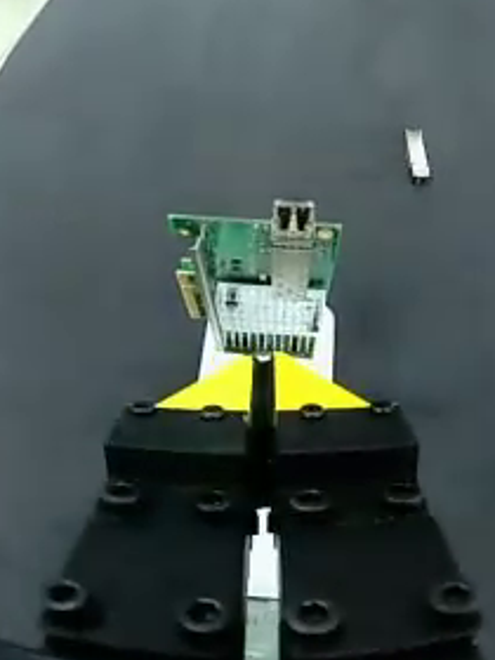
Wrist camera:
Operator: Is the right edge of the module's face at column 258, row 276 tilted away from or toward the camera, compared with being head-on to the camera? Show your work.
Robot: Normal (right, down, forward): (-0.17, 0.88, -0.44)
Result: Toward
